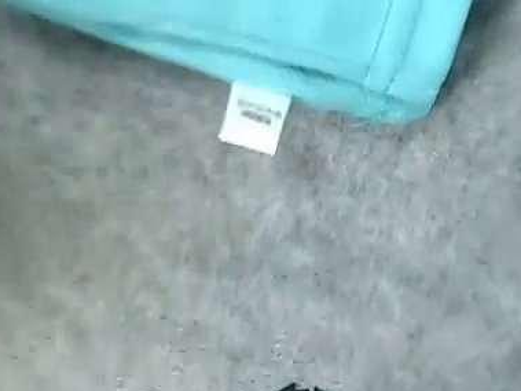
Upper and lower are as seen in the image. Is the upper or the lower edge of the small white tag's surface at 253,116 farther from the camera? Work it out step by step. Normal (right, down, forward): x=-0.20, y=0.32, z=-0.93
Result: The lower edge.
